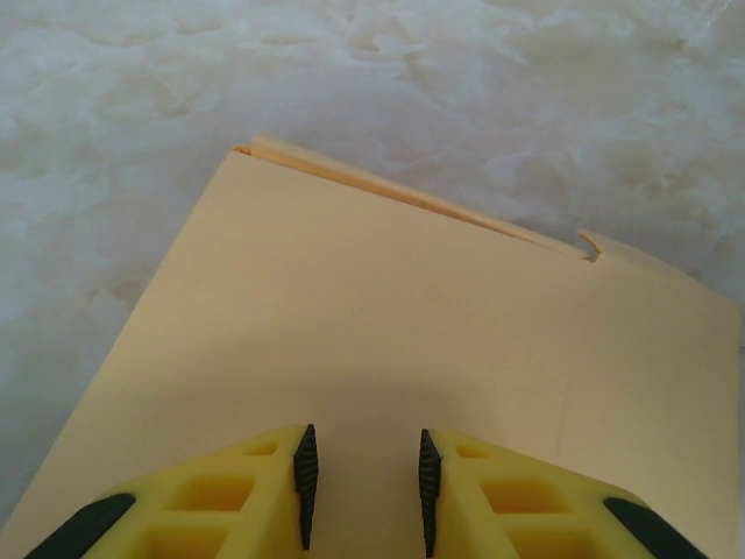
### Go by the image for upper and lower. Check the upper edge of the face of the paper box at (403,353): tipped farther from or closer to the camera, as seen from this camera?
farther

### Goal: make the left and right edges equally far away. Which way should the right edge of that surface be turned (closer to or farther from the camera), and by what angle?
turn it closer to the camera by 8 degrees

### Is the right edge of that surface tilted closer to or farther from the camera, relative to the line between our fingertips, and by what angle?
farther by 3 degrees

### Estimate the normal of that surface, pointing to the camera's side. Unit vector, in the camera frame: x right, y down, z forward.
(0.07, -0.34, -0.94)

